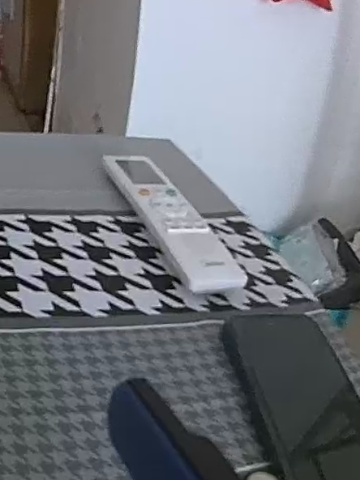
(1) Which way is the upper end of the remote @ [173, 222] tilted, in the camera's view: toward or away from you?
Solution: away from me
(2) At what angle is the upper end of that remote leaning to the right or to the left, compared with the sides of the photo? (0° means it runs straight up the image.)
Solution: to the left by 37 degrees
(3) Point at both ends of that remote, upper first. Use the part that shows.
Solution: [112, 147] and [229, 301]
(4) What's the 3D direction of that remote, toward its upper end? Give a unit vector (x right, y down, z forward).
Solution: [-0.43, -0.55, 0.71]
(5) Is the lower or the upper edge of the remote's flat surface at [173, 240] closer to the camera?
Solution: the lower edge
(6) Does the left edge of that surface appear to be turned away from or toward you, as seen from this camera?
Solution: toward me
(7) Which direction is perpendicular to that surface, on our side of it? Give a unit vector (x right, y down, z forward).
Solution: [0.25, -0.84, -0.48]
